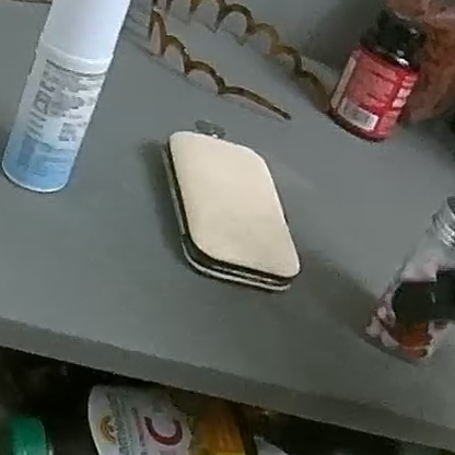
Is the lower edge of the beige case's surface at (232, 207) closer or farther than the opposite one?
Closer
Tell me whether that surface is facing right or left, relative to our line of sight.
Right
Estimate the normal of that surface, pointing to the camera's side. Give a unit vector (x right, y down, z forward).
x=0.43, y=-0.71, z=-0.56
